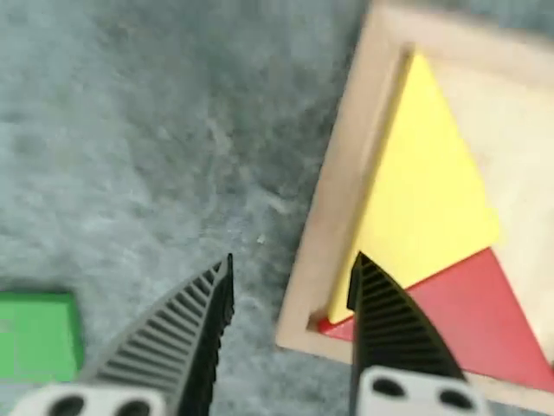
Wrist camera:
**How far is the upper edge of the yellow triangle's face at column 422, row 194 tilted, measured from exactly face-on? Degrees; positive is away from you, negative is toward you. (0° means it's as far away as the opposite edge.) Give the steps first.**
Normal (right, down, forward): (0.01, 0.43, -0.90)
Result: -25

